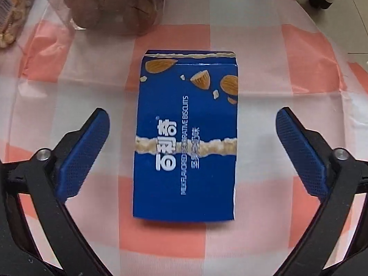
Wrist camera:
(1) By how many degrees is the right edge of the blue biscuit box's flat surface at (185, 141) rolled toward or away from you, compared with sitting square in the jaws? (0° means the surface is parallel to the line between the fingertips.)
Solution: 0°
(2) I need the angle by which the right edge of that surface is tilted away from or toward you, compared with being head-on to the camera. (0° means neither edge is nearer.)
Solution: toward by 2°
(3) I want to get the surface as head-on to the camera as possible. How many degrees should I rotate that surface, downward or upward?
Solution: turn it up by 1°
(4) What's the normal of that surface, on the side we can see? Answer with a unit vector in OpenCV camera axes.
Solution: x=-0.04, y=0.01, z=-1.00
